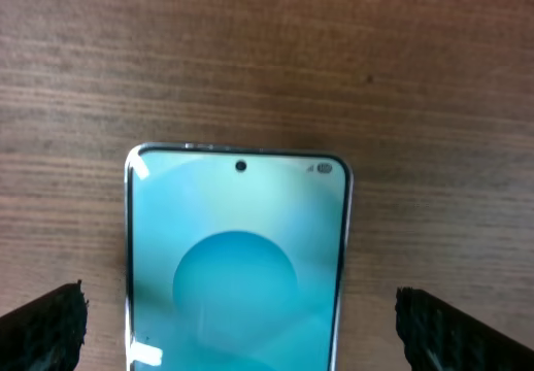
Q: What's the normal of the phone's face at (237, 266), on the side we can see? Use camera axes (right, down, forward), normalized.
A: (0.09, 0.13, -0.99)
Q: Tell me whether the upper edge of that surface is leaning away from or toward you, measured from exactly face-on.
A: toward
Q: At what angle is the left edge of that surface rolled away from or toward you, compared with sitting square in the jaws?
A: 2° toward
